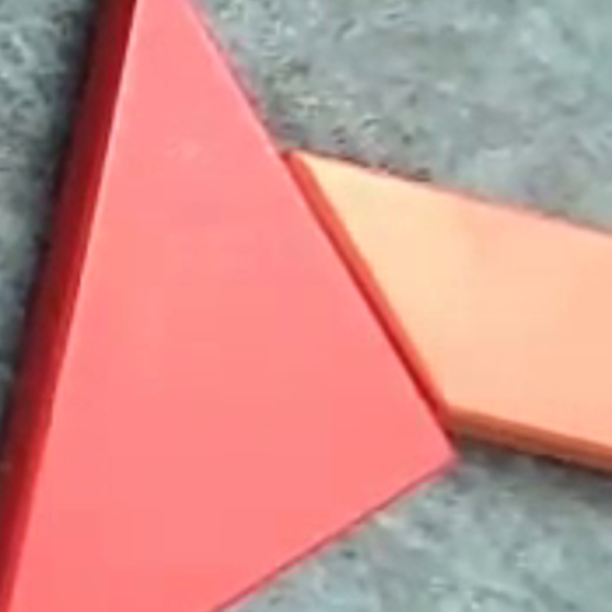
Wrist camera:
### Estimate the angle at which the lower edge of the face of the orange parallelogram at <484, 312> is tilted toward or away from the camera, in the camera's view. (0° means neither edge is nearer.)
15 deg toward the camera

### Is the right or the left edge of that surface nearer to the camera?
The left edge

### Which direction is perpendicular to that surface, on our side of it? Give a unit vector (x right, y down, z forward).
(0.55, -0.21, -0.81)

